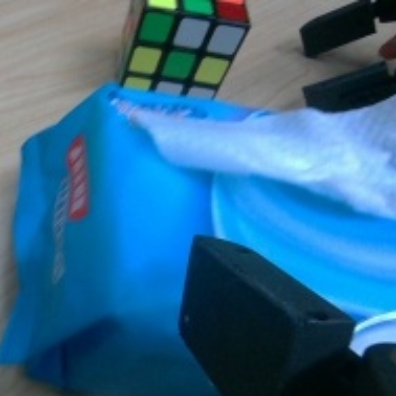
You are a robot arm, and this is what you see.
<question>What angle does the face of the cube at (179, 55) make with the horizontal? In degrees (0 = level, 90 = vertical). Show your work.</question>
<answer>Normal (right, down, forward): (0.12, 0.71, -0.70)
Up: (0.37, -0.65, -0.66)
Result: 87 degrees</answer>
